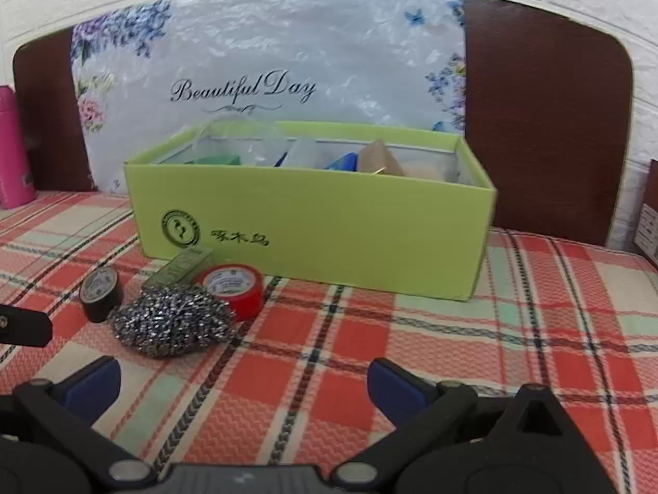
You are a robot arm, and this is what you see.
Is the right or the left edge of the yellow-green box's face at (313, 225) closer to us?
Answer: the right edge
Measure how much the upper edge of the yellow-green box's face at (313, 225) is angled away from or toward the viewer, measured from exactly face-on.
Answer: toward the viewer by 27°
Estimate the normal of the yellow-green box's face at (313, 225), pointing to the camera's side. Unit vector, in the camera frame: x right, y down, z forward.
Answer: [-0.18, 0.49, -0.85]
